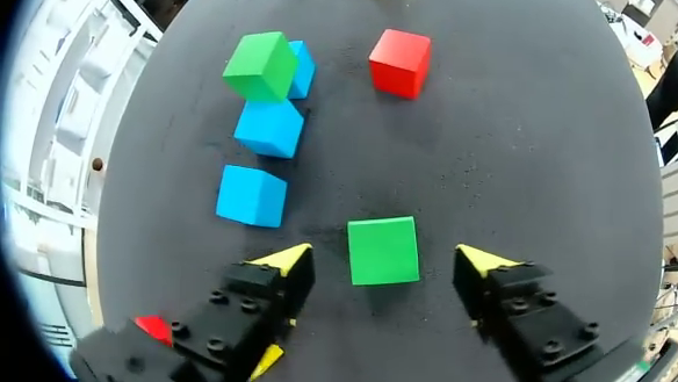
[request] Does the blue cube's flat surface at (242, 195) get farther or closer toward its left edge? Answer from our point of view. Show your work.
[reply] Normal (right, down, forward): [-0.22, -0.21, -0.95]
Result: Farther.
